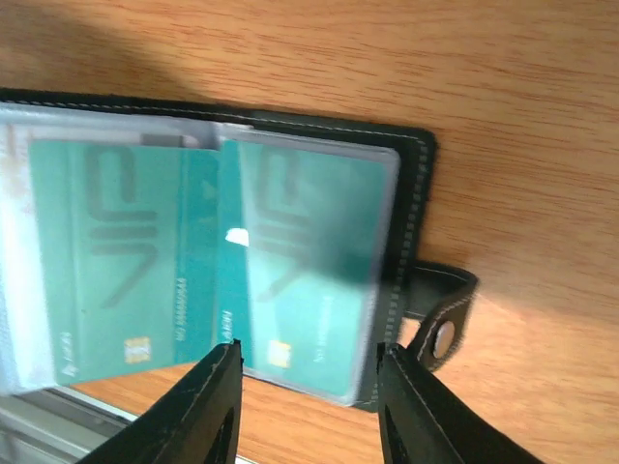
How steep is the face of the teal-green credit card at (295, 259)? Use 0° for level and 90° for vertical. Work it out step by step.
Normal (right, down, forward): x=-0.27, y=0.28, z=-0.92
Up: x=-0.27, y=0.30, z=-0.91
Result: 1 deg
